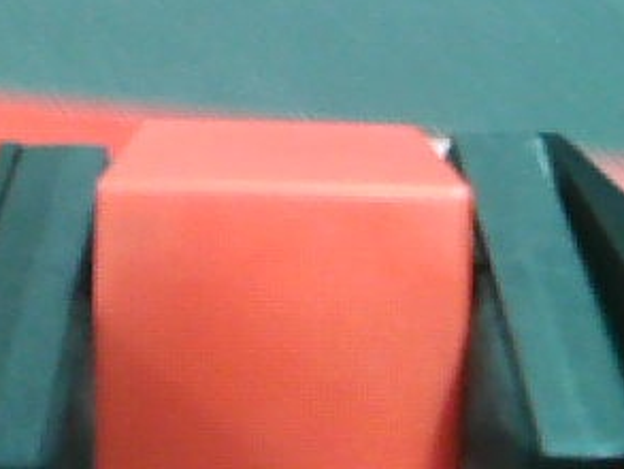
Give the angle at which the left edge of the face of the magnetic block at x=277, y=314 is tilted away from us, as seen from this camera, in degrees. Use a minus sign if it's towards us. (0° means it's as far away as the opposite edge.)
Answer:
0
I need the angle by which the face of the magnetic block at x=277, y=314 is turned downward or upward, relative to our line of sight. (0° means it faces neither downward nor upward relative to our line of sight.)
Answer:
Downward by 24 deg.
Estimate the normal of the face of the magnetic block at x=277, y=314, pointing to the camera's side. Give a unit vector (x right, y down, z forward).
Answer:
[0.03, 0.34, -0.94]
